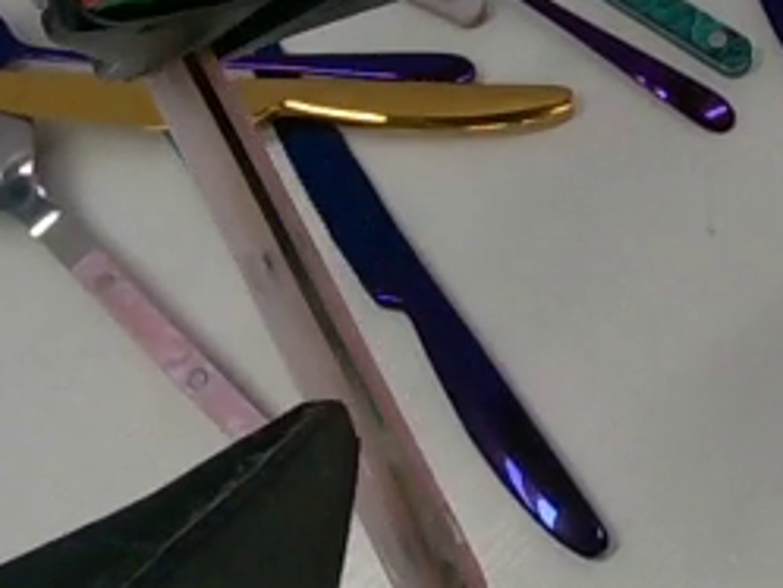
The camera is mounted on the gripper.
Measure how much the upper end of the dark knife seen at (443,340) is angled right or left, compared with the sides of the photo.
left by 34°
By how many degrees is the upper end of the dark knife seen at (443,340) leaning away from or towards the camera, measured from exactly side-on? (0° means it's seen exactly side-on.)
away from the camera by 26°
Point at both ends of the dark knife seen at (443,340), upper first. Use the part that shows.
(290,116) and (593,560)
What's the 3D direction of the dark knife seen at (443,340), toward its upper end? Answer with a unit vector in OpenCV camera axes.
x=-0.49, y=-0.74, z=0.46
